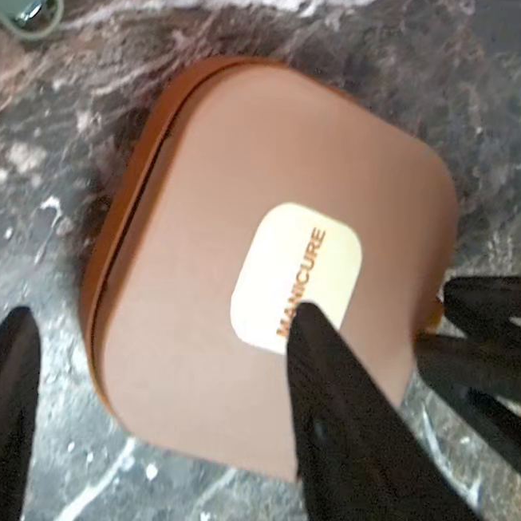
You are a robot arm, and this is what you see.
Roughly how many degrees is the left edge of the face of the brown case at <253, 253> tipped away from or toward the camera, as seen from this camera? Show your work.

Normal (right, down, forward): x=0.47, y=0.35, z=-0.81
Result: toward the camera by 29 degrees

